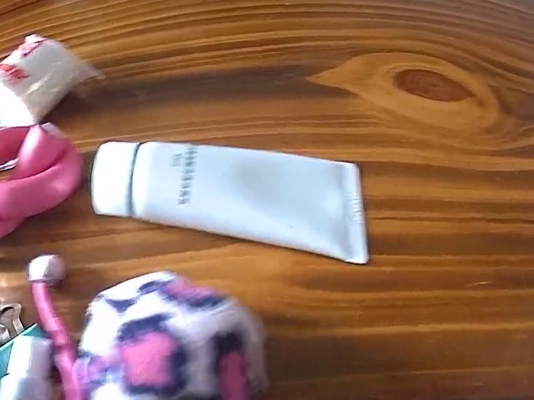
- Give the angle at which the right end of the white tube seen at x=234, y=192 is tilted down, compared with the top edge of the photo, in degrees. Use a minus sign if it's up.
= 9
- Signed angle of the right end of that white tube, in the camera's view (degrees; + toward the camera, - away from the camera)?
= -10
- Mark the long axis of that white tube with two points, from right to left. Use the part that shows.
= x=375, y=219 and x=91, y=176
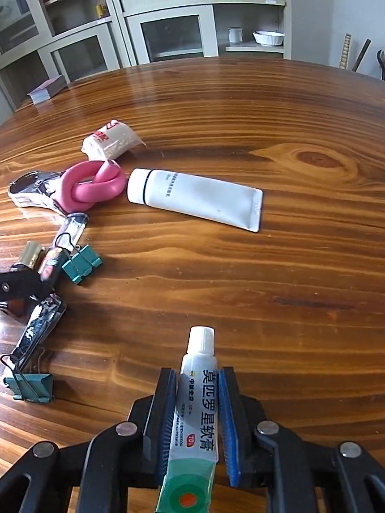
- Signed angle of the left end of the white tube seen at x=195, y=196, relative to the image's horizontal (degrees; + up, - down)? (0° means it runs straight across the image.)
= 13
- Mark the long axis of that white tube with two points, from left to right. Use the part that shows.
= x=127, y=183 and x=262, y=213
